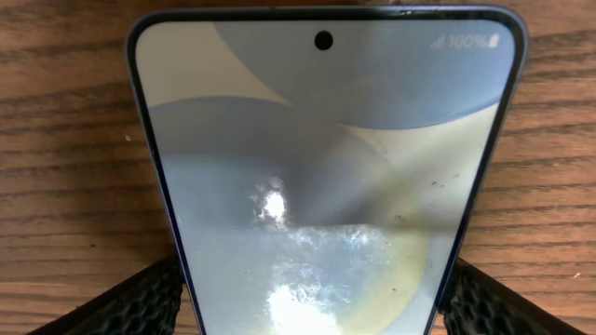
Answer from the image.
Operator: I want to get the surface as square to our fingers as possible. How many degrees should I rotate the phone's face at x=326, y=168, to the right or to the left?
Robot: 0 deg
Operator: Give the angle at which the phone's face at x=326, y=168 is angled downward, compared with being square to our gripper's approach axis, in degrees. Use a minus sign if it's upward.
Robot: 3
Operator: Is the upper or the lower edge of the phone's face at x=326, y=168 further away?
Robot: lower
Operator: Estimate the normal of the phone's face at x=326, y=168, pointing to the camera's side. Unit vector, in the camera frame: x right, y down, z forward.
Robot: x=-0.01, y=0.49, z=-0.87
